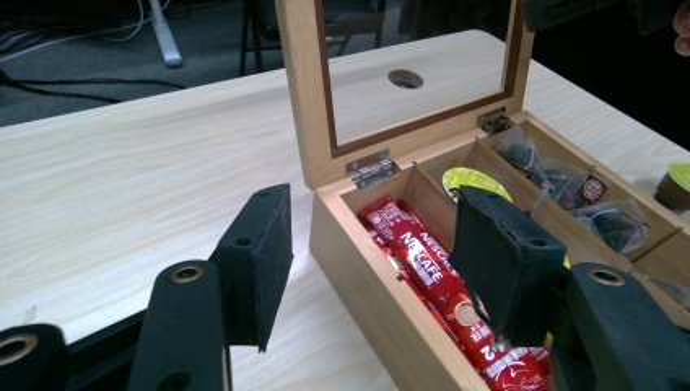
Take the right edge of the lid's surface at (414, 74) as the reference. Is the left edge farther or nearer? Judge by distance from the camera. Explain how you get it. Normal (right, down, forward): (0.54, 0.27, -0.79)
Result: nearer
